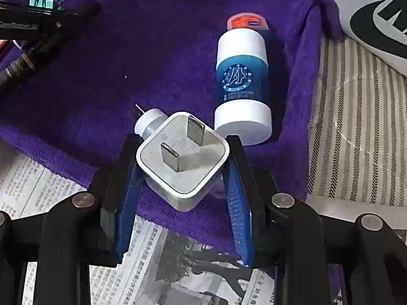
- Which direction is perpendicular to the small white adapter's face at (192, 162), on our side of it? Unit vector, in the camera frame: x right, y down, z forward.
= x=0.12, y=-0.29, z=-0.95
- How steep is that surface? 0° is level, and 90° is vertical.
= 11 degrees
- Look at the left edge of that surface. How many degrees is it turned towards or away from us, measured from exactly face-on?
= towards by 5 degrees
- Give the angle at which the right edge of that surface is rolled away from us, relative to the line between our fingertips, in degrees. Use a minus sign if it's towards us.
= 3
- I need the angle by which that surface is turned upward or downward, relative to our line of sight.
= up by 15 degrees
